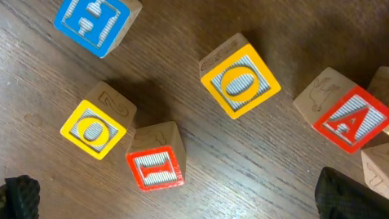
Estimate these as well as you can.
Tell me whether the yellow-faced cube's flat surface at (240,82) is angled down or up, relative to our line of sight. down
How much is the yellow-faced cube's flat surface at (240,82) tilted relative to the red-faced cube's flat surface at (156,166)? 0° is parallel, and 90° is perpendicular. 1°
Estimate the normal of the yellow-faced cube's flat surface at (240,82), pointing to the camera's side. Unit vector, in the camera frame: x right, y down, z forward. x=-0.01, y=0.44, z=-0.90
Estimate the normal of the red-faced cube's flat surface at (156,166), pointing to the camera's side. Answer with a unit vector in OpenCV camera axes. x=0.01, y=0.44, z=-0.90
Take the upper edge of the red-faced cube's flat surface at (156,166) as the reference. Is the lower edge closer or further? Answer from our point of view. further
